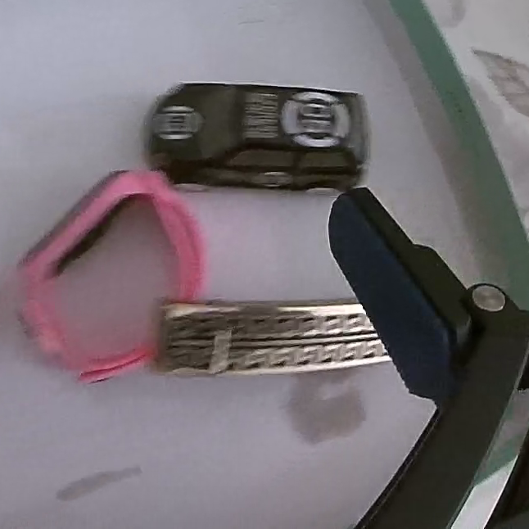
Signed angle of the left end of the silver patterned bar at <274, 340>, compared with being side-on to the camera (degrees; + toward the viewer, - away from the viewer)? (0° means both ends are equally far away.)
24
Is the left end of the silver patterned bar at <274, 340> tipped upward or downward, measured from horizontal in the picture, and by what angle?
0 degrees.
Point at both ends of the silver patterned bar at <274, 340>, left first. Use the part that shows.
<158, 335> and <389, 335>
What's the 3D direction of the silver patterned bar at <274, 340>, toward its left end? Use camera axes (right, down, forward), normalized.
(-0.93, -0.08, -0.36)
